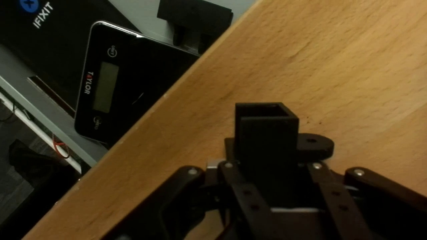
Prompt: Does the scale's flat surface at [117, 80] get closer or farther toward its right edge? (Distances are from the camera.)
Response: Closer.

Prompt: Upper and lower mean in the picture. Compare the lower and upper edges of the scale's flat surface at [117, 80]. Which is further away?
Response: Lower.

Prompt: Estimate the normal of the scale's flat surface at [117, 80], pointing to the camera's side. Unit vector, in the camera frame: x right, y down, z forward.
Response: (-0.10, 0.29, -0.95)

